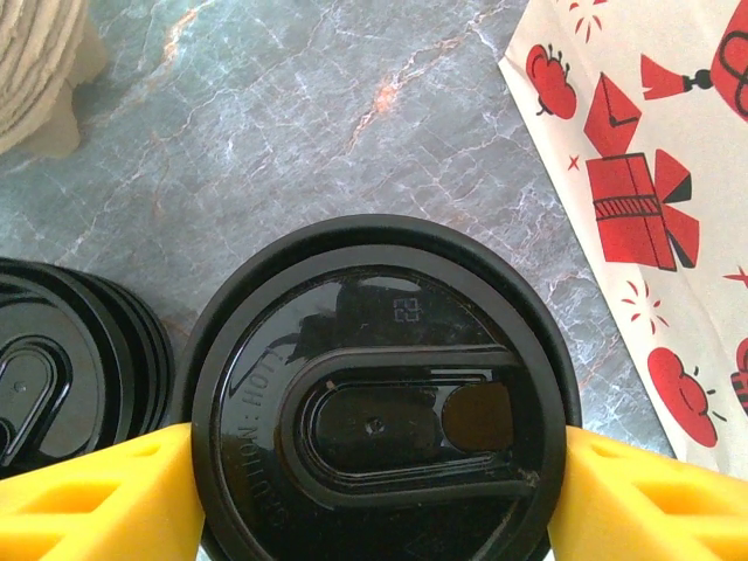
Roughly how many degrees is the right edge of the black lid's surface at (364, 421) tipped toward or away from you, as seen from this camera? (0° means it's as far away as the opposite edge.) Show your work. Normal (right, down, forward): x=0.01, y=-0.15, z=-0.99
Result: 0 degrees
